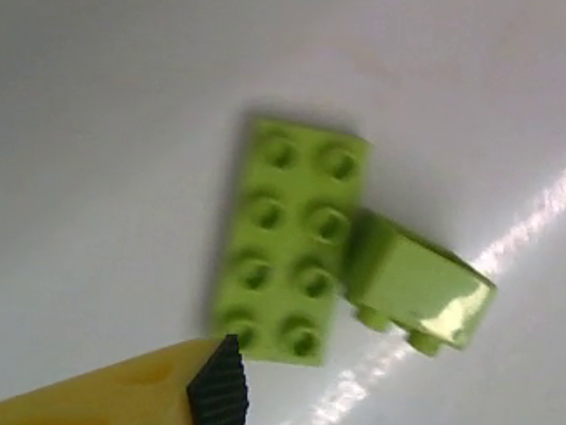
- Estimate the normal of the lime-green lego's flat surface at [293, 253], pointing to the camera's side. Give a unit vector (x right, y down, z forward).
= (0.11, 0.18, -0.98)
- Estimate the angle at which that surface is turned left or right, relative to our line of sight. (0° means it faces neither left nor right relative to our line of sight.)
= Right by 8 degrees
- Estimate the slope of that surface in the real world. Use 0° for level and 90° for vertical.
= 1 degree
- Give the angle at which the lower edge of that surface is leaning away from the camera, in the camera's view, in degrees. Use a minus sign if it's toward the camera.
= 14
